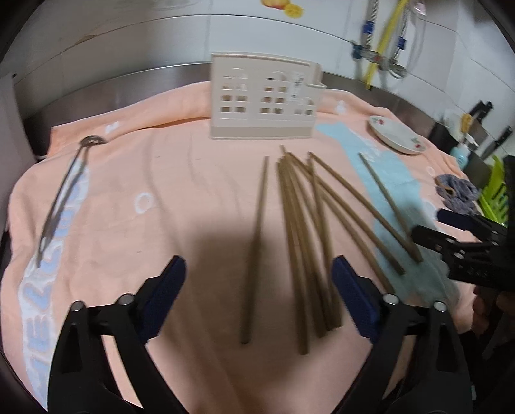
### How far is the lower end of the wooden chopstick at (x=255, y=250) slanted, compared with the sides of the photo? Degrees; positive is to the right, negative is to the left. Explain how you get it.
Ends: lower (x=243, y=343); upper (x=266, y=156)
Result: -7

